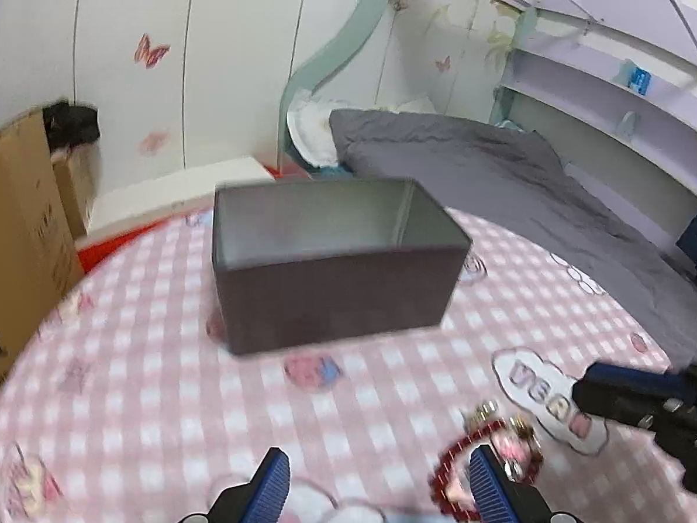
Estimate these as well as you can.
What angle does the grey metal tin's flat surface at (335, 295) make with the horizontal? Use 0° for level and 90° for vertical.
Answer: 90°
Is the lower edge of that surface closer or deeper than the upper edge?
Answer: deeper
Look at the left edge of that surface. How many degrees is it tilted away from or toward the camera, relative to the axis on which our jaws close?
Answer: toward by 20°
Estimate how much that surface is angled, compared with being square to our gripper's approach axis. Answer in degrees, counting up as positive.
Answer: -39
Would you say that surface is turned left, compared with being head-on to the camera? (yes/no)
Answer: no
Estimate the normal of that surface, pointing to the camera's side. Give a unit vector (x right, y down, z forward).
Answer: [0.28, 0.58, -0.76]
